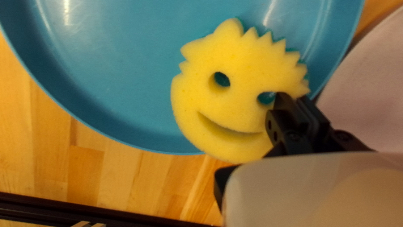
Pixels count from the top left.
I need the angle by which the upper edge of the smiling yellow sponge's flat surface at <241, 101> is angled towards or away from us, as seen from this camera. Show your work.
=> Normal (right, down, forward): [-0.21, 0.34, -0.92]
Result: towards us by 17 degrees
